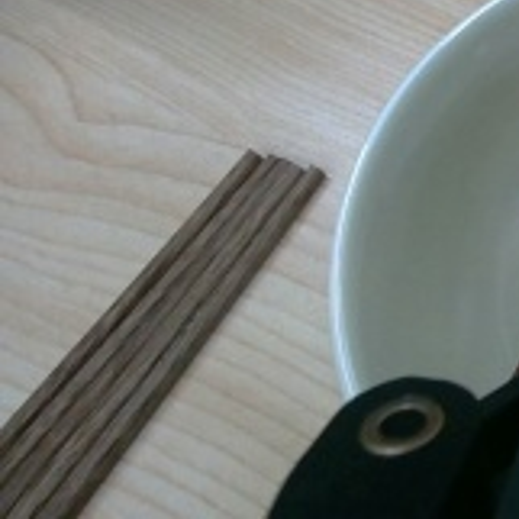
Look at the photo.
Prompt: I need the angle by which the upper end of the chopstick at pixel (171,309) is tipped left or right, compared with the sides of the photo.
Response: 39° right

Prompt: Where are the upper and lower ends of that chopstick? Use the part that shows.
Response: (293,155) and (3,514)

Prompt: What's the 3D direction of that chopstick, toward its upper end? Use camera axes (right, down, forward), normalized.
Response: x=0.54, y=-0.84, z=0.01

